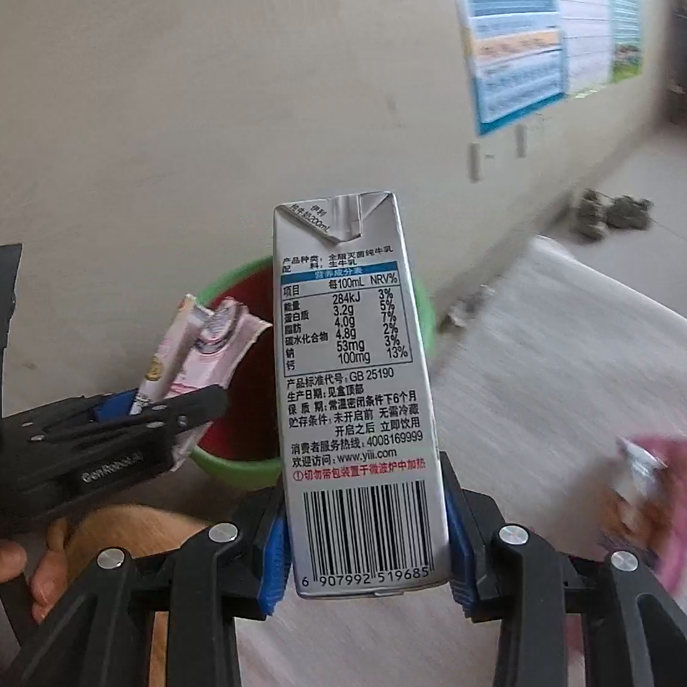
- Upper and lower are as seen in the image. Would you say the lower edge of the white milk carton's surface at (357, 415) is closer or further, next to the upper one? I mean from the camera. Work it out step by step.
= Normal (right, down, forward): x=-0.07, y=-0.33, z=-0.94
Result: Closer
